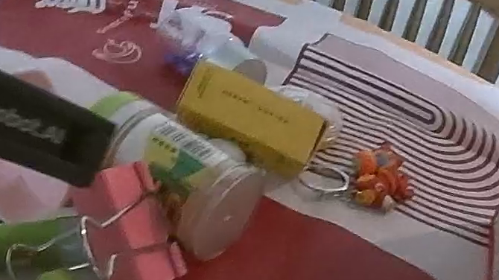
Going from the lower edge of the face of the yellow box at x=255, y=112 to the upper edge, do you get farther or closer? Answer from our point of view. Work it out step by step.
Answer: Normal (right, down, forward): x=0.17, y=-0.32, z=-0.93
Result: Farther.
